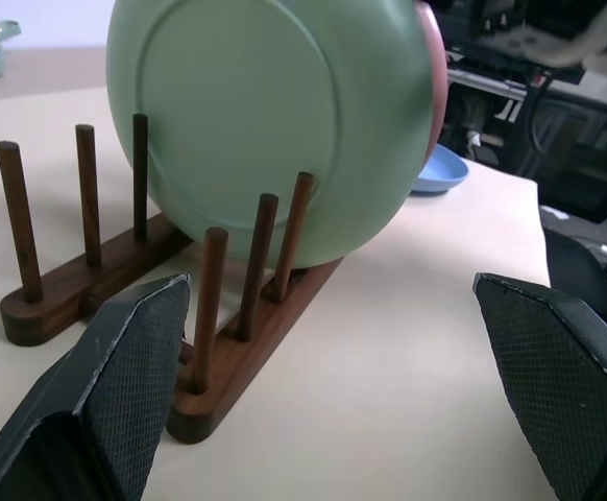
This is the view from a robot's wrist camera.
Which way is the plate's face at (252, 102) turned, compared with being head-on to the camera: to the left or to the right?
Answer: left
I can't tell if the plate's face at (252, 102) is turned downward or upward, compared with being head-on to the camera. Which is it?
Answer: down
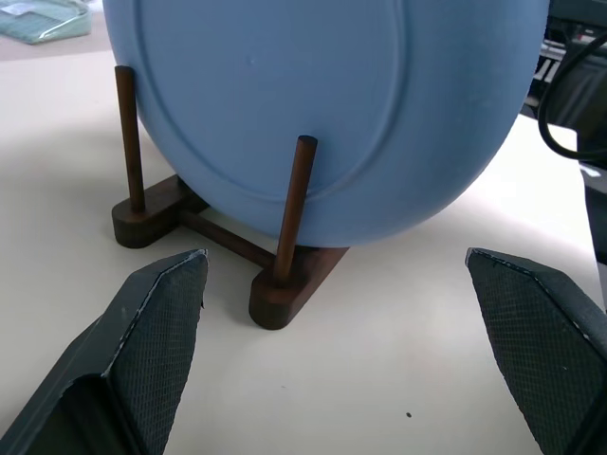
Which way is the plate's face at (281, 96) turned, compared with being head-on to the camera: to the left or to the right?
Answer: left
